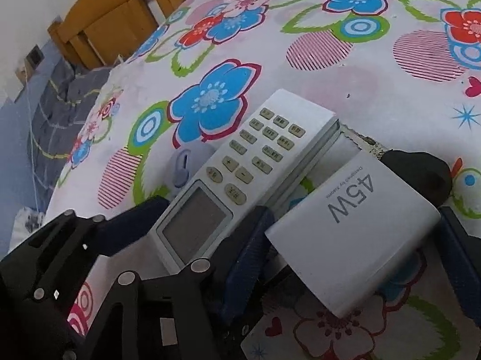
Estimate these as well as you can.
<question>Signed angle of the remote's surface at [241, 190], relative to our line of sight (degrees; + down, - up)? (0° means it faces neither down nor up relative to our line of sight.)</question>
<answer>-28</answer>
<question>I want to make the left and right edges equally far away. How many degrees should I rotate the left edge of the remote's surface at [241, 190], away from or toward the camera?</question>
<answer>Turn it 30° toward the camera.</answer>
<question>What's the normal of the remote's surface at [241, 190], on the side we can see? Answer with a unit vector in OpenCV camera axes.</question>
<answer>[-0.45, -0.45, -0.77]</answer>
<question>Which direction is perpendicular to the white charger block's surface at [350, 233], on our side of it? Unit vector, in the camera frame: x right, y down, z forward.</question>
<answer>[-0.43, -0.40, -0.81]</answer>
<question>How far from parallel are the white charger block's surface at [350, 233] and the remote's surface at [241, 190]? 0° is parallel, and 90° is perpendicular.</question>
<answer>4°.</answer>
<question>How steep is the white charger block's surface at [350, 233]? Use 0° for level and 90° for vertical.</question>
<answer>4°.</answer>
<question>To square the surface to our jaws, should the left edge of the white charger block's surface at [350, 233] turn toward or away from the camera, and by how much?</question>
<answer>Turn it 5° toward the camera.</answer>
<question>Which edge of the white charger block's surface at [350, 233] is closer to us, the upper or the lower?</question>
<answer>Lower.</answer>
